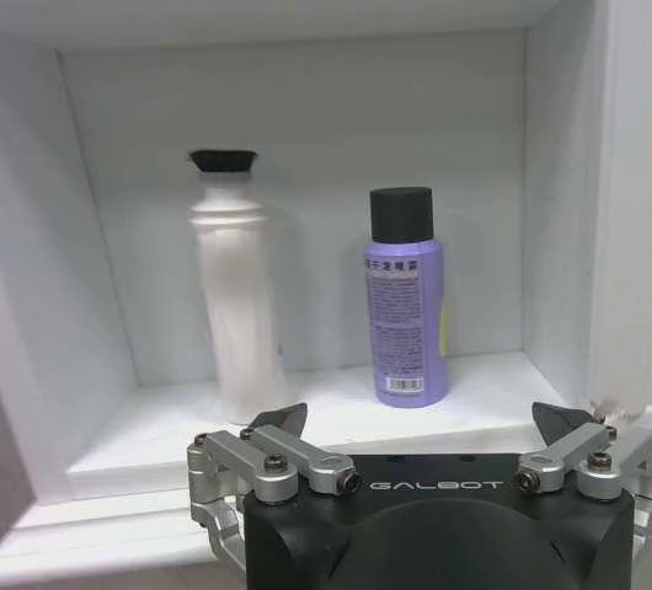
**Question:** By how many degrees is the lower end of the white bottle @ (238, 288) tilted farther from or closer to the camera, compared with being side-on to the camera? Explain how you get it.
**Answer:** Ends: lower (258, 421); upper (219, 149)
Axis, upper to lower (right, down, forward): [0.09, 0.96, 0.26]
Result: 14 degrees farther

